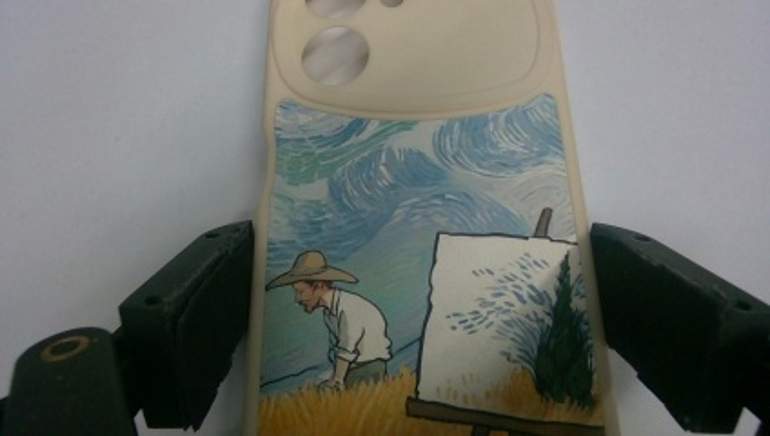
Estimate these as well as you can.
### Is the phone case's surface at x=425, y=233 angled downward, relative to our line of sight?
no

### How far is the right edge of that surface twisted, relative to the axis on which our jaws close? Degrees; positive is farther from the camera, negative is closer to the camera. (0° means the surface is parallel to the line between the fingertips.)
-1

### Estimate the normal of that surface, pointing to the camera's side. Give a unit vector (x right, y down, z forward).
[-0.02, -0.28, -0.96]

